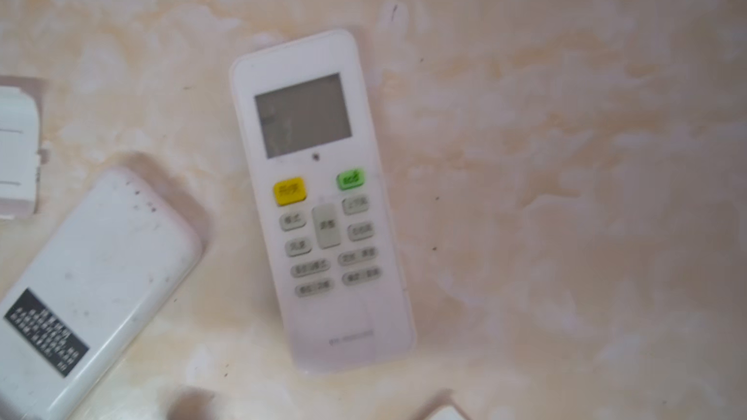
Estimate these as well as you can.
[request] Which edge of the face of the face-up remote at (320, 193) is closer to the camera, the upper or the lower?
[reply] The lower edge
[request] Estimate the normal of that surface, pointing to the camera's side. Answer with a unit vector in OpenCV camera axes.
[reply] x=0.22, y=-0.14, z=-0.97
